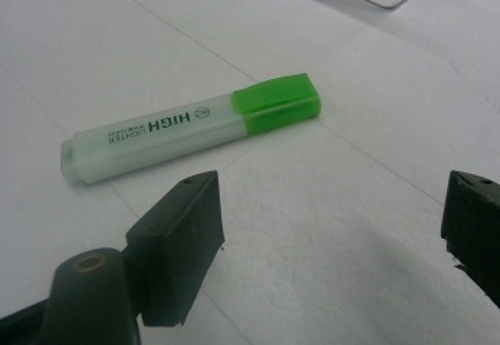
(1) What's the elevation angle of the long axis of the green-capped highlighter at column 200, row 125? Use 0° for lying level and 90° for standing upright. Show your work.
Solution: Ends: right column 317, row 92; left column 58, row 165
Axis, left to right (right, down, forward): x=0.95, y=-0.30, z=0.02
Up: x=-0.16, y=-0.52, z=-0.84
Result: 1°
